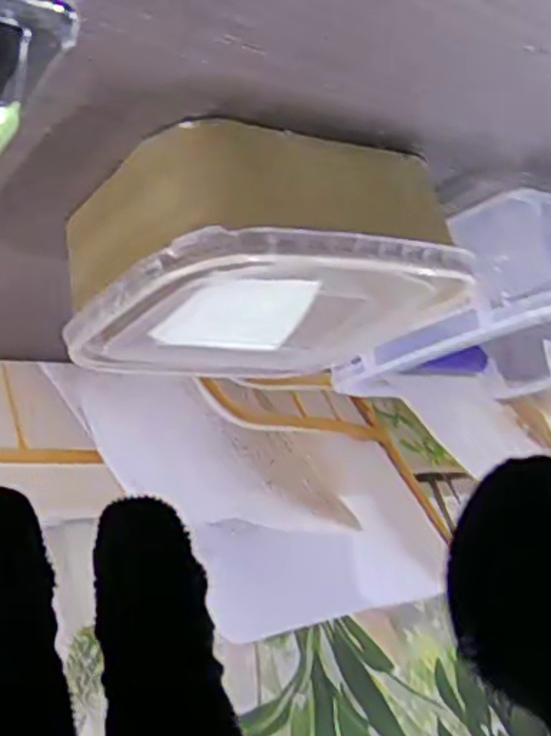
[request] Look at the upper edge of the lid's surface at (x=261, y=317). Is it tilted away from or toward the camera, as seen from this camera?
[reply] toward
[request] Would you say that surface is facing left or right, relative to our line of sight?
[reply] right
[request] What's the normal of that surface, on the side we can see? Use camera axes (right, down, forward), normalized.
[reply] (0.24, 0.93, -0.29)
